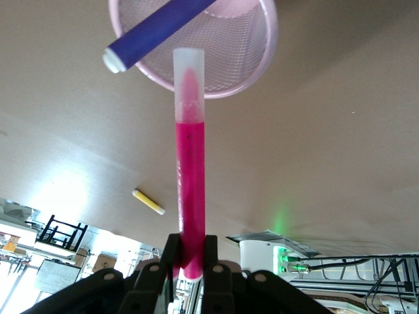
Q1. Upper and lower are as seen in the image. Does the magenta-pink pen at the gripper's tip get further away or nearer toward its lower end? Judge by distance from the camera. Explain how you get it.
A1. Ends: lower (x=193, y=281); upper (x=188, y=48)
Axis, upper to lower (right, down, forward): x=0.00, y=0.97, z=0.25
Result: Further away

